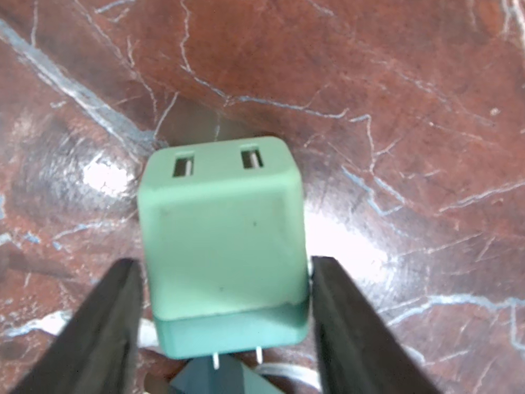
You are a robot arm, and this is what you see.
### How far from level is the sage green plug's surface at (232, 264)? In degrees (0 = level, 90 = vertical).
6°

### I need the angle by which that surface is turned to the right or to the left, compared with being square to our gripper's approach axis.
3° right

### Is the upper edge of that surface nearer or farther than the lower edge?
nearer

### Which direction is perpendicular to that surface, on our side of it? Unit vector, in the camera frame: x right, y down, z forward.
x=0.14, y=0.45, z=-0.88

